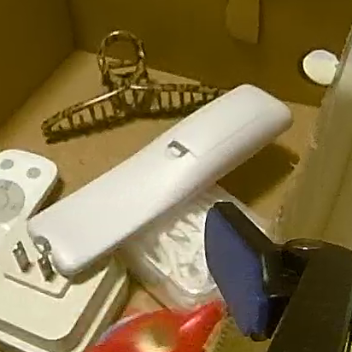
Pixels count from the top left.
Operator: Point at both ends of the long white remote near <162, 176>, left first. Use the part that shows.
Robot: <43, 255> and <279, 94>
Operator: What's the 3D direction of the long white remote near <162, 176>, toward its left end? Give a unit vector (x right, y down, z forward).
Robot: x=-0.77, y=0.53, z=-0.35
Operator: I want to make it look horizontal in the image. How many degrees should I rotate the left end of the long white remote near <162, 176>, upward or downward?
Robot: Turn it up by 34 degrees
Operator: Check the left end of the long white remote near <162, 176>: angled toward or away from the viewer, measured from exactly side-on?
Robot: Toward
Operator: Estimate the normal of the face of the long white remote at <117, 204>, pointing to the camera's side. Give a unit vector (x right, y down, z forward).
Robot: x=-0.06, y=-0.64, z=-0.77
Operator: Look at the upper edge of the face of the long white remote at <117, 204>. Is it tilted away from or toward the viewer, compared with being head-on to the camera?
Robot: Away
